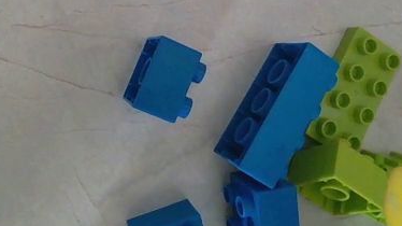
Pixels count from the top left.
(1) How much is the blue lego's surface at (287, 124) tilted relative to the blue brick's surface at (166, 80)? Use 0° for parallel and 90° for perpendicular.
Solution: 1°
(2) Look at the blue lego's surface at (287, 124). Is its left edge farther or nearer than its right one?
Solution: Nearer
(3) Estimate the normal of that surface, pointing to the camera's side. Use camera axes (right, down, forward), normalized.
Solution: x=0.29, y=0.13, z=-0.95
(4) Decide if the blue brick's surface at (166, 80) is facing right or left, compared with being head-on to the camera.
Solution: Right
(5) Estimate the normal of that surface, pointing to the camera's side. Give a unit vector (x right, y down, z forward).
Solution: x=0.27, y=0.14, z=-0.95
